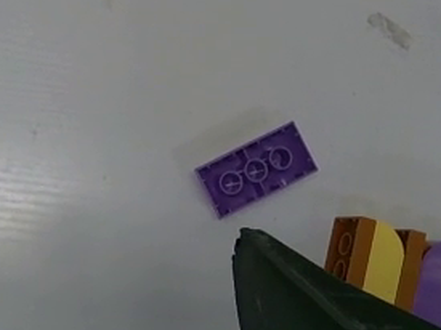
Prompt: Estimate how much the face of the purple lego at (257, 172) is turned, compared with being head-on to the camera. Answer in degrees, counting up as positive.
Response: 6

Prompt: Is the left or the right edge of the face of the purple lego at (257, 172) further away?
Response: the right edge

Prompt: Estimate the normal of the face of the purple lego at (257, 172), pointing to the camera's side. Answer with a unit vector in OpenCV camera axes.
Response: [0.22, -0.11, -0.97]

